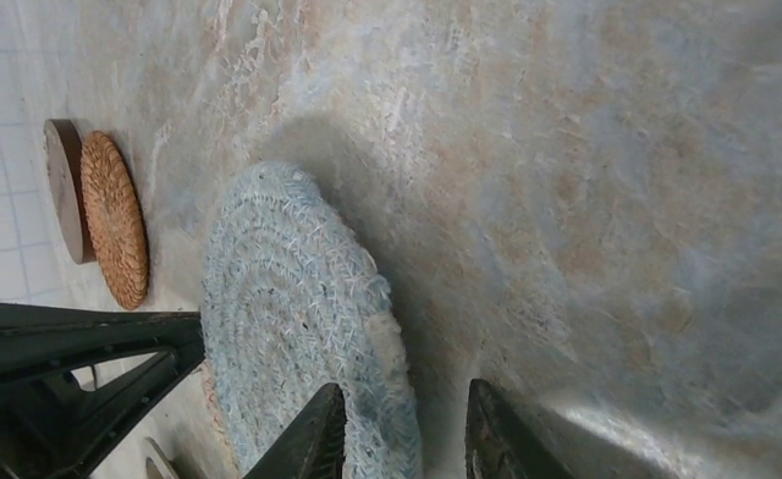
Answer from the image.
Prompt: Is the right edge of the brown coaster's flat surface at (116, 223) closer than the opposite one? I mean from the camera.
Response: yes

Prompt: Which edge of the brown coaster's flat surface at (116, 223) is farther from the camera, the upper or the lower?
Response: lower

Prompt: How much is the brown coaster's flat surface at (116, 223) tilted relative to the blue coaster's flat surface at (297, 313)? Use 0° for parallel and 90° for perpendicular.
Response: 6 deg

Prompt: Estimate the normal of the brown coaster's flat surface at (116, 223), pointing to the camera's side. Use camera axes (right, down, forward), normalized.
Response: [-0.72, 0.19, -0.66]

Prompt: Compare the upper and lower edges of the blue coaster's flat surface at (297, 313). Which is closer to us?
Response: upper

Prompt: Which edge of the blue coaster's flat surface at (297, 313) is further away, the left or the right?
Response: left

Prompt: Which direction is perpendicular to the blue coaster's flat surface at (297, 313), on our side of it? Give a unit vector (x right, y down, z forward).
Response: [-0.76, 0.09, -0.65]

